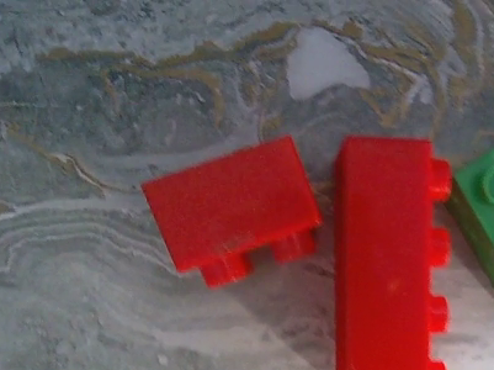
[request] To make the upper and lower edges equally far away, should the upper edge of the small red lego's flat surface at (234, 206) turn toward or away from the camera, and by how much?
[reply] Turn it toward the camera by 4°.
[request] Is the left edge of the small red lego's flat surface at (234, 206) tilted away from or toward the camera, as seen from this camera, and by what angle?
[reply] Away by 9°.
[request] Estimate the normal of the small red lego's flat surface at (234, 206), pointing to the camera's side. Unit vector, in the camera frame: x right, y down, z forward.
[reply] x=-0.12, y=-0.12, z=-0.99
